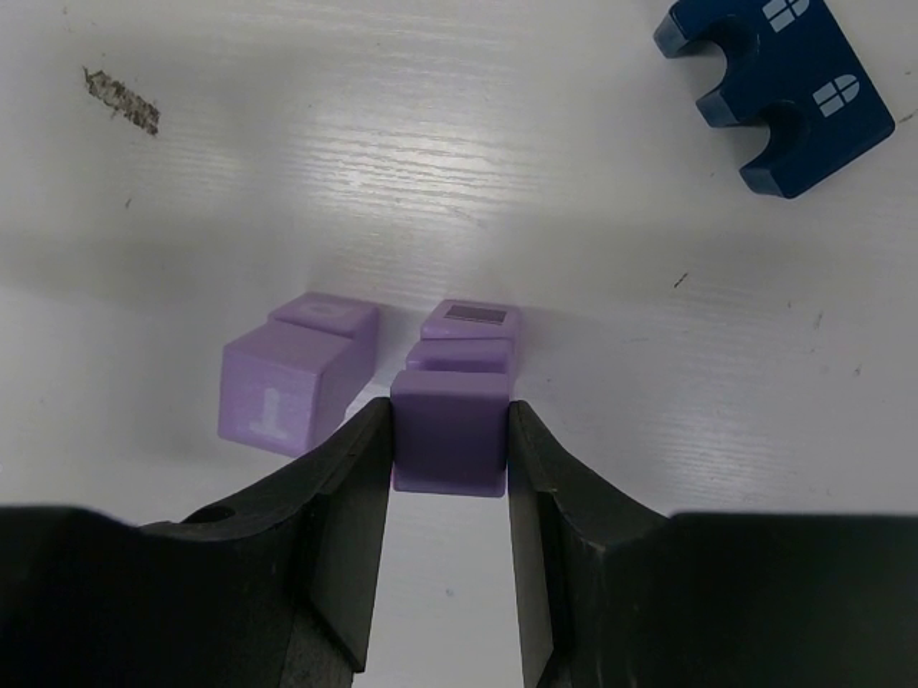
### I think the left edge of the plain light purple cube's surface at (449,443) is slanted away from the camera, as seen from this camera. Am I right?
Yes

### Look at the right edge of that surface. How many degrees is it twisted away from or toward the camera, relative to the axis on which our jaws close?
Toward the camera by 6 degrees

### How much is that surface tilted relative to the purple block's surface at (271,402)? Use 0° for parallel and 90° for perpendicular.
3 degrees

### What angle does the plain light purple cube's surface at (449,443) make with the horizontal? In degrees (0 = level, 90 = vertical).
3 degrees

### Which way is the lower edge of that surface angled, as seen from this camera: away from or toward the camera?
Away from the camera

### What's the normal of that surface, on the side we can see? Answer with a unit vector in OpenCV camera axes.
(-0.13, 0.30, -0.95)

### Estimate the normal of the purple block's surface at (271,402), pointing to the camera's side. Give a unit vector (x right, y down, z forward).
(-0.18, 0.29, -0.94)

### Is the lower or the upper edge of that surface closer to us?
The upper edge

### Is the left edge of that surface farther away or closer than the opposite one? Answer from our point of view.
Farther away

